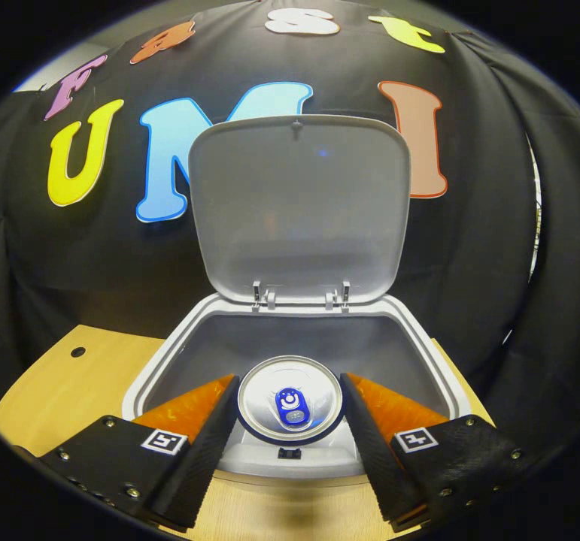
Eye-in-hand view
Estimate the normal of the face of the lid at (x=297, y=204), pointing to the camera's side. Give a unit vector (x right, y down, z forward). x=-0.05, y=0.47, z=-0.88
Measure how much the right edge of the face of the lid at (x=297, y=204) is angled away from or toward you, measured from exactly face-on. 1° toward.
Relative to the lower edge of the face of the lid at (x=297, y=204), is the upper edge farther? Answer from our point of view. No.
